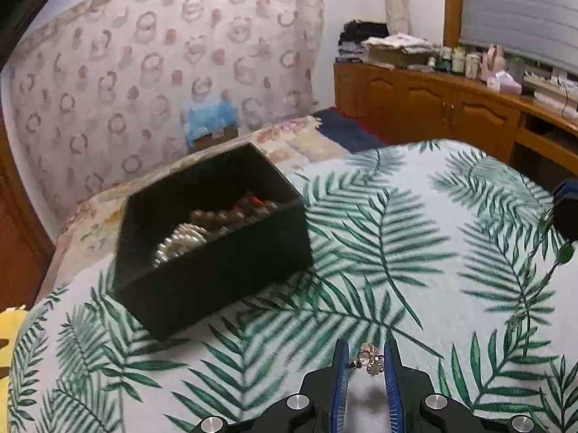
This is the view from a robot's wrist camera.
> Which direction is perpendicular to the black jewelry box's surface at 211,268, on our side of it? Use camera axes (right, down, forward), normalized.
[0.39, 0.50, -0.77]
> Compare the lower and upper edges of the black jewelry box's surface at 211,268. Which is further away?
Lower.
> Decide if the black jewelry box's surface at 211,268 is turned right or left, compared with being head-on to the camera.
Right.
